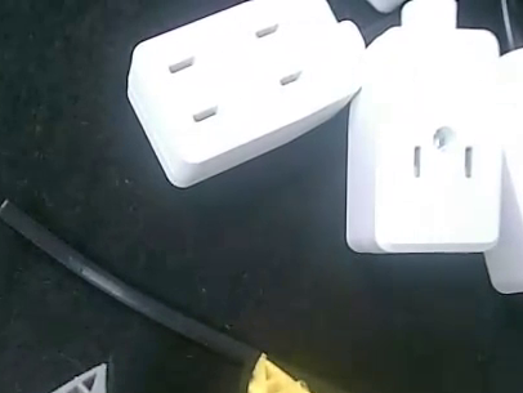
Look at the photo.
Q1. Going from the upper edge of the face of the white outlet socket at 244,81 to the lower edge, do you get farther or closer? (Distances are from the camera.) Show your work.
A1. Normal (right, down, forward): (0.26, -0.25, -0.93)
Result: Closer

